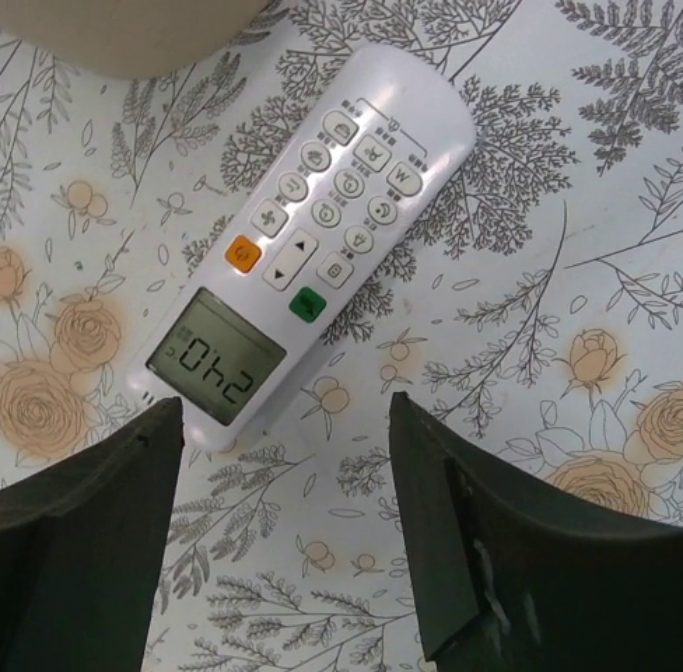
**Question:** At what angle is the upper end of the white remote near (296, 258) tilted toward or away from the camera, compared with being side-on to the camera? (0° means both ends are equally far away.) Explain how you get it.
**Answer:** Ends: upper (440, 75); lower (165, 425)
Axis, lower to upper (right, down, forward): (0.63, -0.74, -0.21)
Result: 10 deg toward the camera

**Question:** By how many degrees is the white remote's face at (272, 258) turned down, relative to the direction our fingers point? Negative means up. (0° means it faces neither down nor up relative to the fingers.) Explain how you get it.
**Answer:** Normal (right, down, forward): (-0.03, 0.24, -0.97)
Fingers: (-0.05, -0.76, 0.65)
Result: -35

